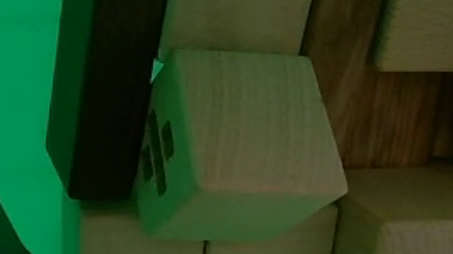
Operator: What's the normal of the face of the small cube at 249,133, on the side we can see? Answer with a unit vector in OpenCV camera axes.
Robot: x=0.46, y=-0.34, z=-0.82
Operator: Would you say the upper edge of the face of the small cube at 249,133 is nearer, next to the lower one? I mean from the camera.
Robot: Nope
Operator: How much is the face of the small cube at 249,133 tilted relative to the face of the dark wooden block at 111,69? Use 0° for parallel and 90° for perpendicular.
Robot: 41°
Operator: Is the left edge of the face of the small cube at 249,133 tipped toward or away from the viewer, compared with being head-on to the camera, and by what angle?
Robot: 31° toward
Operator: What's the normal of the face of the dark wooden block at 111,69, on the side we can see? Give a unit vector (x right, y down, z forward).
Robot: x=0.39, y=0.36, z=-0.85
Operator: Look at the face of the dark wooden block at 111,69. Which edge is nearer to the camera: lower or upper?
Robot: Upper
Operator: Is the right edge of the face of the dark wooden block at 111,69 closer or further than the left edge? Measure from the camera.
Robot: Further
